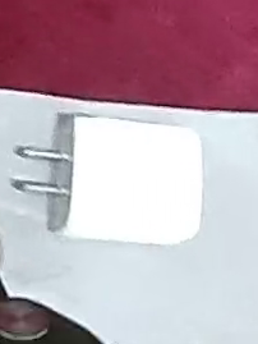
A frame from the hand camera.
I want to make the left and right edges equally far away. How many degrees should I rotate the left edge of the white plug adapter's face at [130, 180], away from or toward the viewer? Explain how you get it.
Normal (right, down, forward): x=0.37, y=-0.22, z=-0.90
Result: Turn it away from the viewer by 23°.
